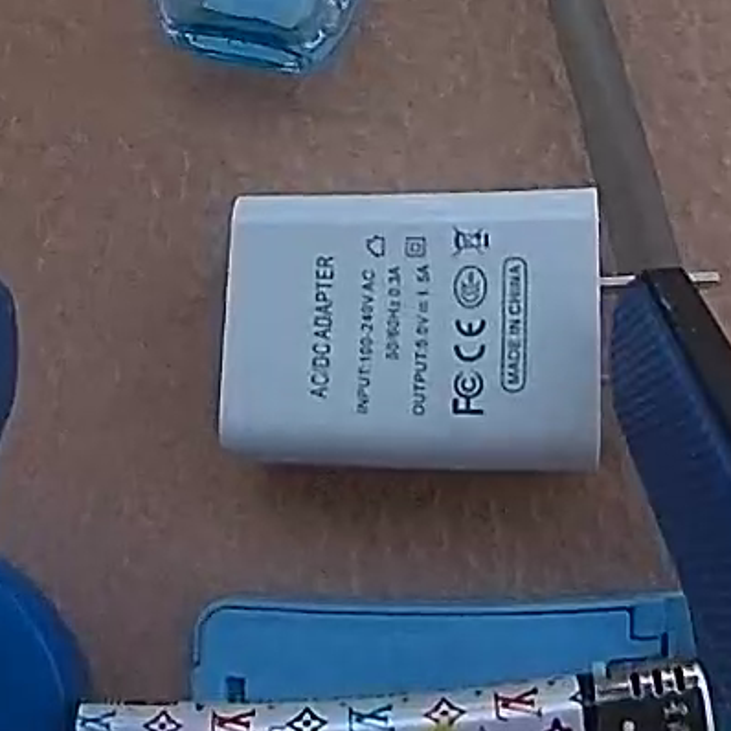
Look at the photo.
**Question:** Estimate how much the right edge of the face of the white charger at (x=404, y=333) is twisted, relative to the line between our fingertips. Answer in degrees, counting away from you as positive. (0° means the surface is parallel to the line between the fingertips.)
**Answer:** -10

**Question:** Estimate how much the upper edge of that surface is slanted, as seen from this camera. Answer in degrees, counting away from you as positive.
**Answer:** 7

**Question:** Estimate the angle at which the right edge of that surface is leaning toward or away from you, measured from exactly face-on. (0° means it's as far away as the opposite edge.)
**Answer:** 5 degrees toward

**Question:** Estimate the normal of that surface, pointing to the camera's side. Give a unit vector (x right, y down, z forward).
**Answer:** x=-0.13, y=-0.09, z=-0.99

